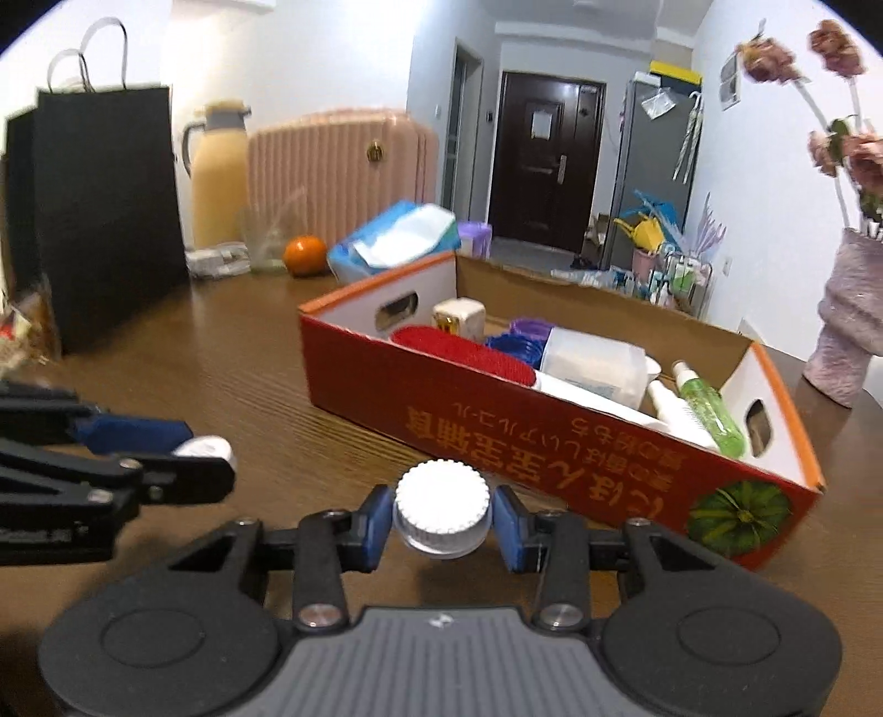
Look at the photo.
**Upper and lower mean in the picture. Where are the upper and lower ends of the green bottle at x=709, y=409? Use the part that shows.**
x=674, y=364 and x=742, y=456

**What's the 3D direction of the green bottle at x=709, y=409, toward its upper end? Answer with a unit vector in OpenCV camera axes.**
(0.11, -0.43, 0.90)

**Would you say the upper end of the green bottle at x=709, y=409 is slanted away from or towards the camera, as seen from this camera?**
Away.

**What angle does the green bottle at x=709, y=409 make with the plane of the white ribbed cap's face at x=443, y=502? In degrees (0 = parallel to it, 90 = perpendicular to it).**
5°.

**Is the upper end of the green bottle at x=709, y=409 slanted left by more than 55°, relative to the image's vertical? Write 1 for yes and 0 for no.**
0

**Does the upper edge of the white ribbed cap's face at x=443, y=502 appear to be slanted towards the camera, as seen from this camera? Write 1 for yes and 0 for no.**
0

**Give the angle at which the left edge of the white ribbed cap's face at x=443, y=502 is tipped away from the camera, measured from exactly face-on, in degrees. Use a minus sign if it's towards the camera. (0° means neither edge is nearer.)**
2

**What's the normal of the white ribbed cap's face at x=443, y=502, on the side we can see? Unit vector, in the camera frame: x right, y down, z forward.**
(-0.03, -0.87, -0.50)

